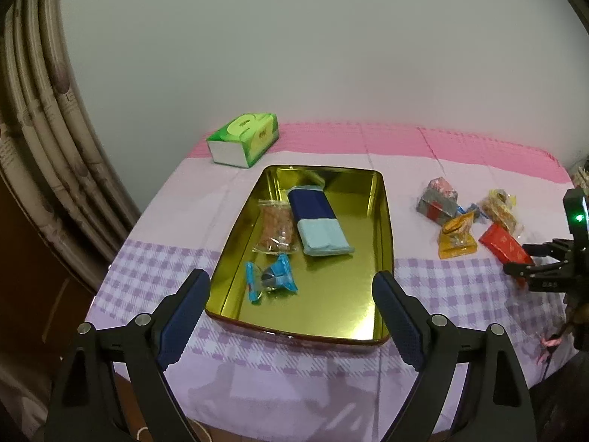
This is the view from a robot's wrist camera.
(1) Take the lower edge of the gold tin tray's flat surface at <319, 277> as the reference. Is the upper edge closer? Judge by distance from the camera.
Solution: no
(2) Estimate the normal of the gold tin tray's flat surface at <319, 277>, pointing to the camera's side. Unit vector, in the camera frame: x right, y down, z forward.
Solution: (-0.06, -0.65, -0.75)
